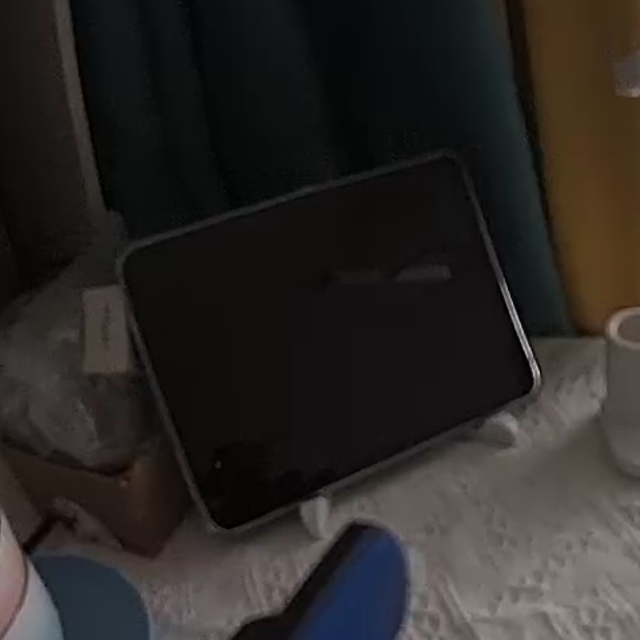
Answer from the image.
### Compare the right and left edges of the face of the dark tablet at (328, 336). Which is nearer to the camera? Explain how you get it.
Normal (right, down, forward): (0.24, -0.10, -0.97)
Result: Left

